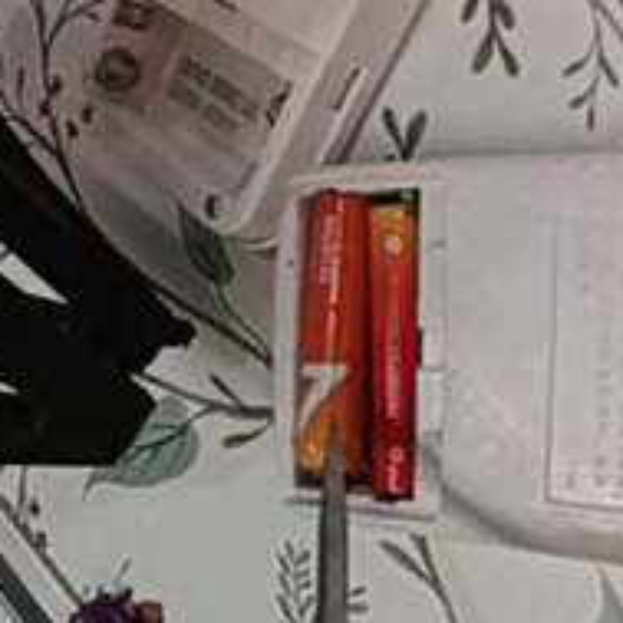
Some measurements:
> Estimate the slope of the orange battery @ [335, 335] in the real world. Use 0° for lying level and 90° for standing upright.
6°
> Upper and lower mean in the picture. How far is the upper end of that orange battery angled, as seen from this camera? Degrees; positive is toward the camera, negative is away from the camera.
-4
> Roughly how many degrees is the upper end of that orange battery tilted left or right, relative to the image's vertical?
3° right
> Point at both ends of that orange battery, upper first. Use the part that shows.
[342, 193] and [328, 478]
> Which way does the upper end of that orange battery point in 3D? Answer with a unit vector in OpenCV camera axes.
x=0.05, y=-0.99, z=0.09
